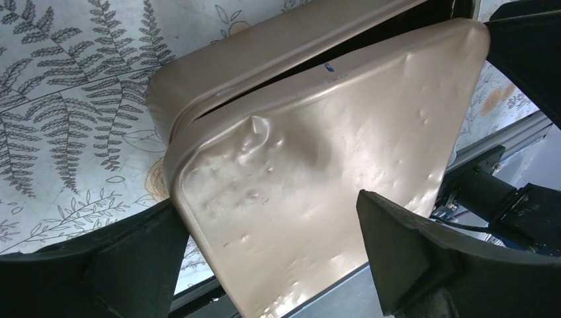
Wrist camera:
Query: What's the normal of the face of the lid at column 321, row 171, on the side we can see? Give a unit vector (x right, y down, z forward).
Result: x=0.49, y=0.48, z=-0.73
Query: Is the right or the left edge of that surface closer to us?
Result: the left edge
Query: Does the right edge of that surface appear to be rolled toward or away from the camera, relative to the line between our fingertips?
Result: away from the camera
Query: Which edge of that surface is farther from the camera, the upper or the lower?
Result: the lower edge
